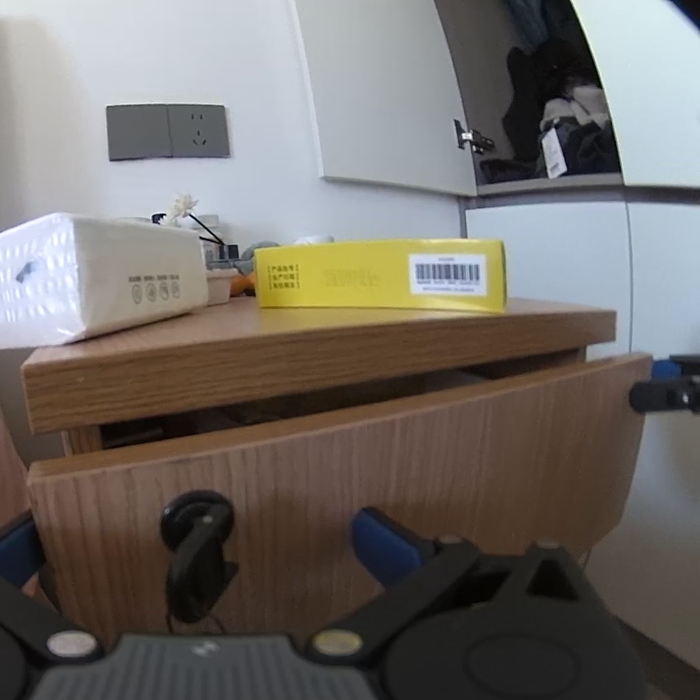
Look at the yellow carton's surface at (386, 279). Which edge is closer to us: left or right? right
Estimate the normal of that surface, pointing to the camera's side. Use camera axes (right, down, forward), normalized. (-0.37, 0.18, -0.91)
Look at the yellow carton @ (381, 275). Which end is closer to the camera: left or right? right
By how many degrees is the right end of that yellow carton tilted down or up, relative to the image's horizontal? down by 1°
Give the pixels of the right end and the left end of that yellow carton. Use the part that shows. (505, 281) and (255, 275)
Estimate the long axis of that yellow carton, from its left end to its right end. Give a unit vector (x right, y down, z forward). (0.93, 0.08, -0.37)
